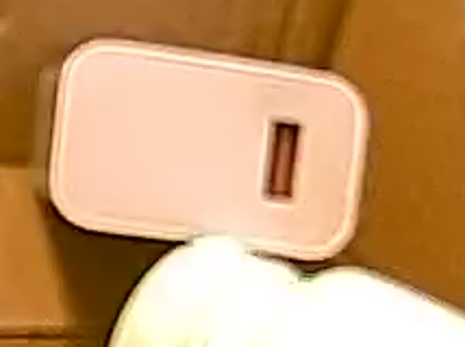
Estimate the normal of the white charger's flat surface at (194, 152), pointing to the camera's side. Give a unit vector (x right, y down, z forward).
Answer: [0.16, 0.00, -0.99]
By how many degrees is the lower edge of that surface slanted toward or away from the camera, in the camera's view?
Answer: 1 deg toward.
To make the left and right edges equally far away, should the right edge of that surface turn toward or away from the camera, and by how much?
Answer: Turn it 8 deg toward the camera.
